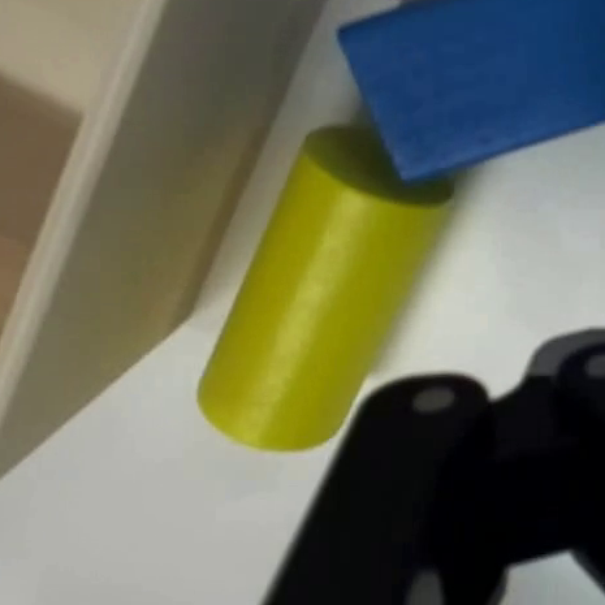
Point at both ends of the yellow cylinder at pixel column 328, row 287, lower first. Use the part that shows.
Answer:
column 261, row 448 and column 390, row 139
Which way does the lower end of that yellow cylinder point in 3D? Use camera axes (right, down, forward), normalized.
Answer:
[-0.28, 0.80, 0.53]
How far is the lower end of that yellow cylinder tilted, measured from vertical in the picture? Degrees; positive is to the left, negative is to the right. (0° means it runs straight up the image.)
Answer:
23
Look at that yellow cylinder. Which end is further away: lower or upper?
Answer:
Lower
